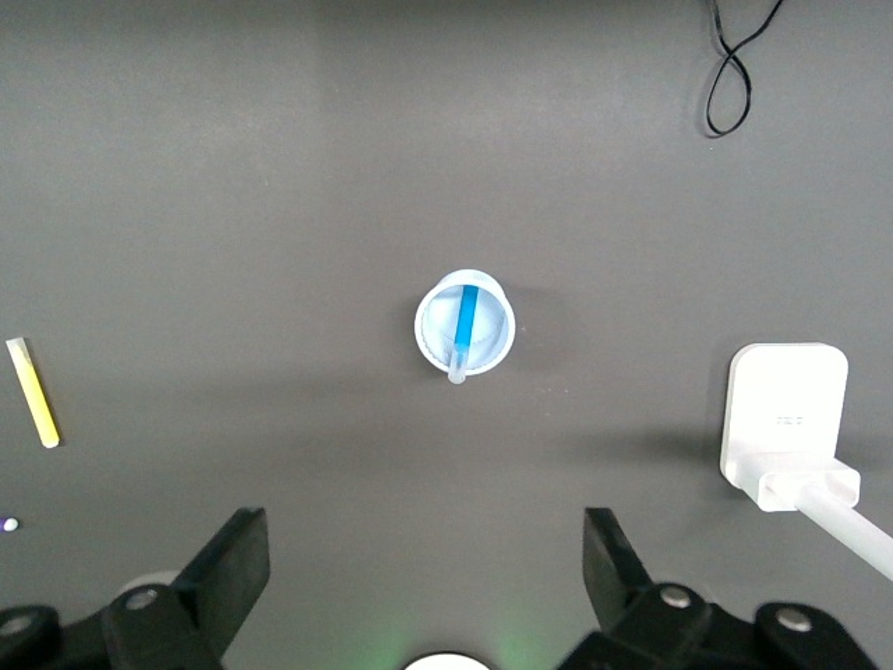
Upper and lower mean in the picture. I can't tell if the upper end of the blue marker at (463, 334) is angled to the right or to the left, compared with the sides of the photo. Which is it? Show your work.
Ends: upper (471, 285); lower (455, 383)
Result: Right.

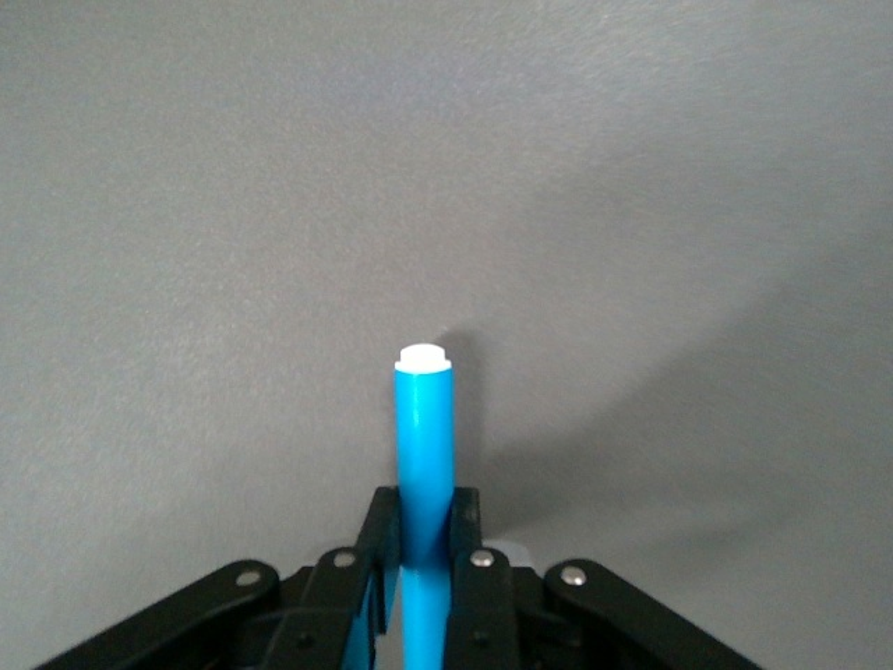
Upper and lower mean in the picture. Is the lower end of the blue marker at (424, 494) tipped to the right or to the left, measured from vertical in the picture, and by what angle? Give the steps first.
Ends: lower (425, 669); upper (422, 344)
Result: 1 degree right.

